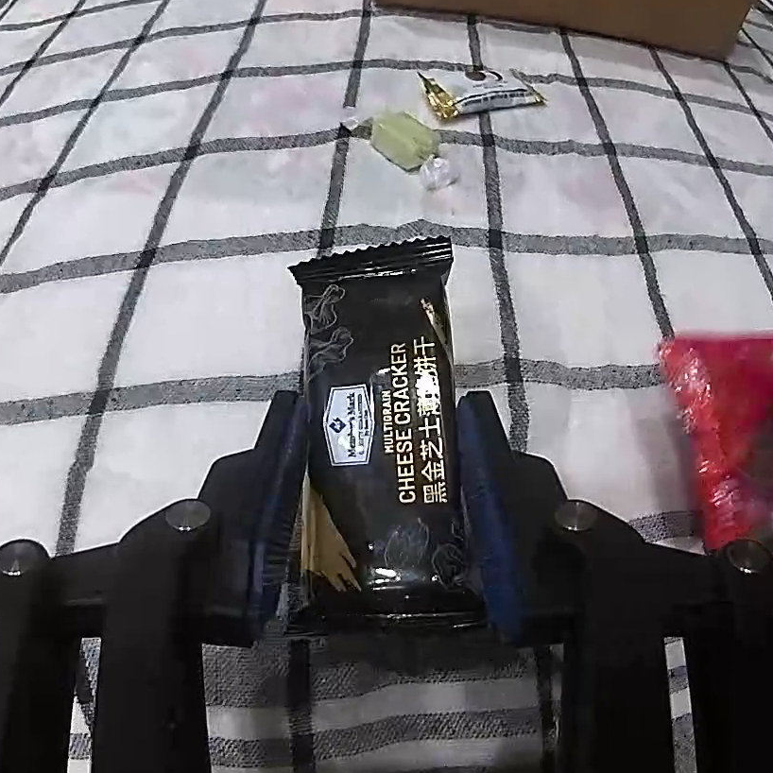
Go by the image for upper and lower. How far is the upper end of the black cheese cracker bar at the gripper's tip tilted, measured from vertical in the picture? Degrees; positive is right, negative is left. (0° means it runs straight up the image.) -1
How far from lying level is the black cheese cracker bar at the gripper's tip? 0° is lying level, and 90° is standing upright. 5 degrees
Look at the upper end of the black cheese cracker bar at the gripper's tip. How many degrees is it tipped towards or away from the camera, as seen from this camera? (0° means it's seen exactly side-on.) 18 degrees away
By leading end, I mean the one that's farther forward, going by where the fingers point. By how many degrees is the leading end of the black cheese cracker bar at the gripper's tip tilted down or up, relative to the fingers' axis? 41 degrees up
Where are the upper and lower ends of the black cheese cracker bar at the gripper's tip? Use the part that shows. (374, 239) and (384, 632)
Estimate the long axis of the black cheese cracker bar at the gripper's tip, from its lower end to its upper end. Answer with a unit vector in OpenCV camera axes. [-0.03, -0.93, 0.36]
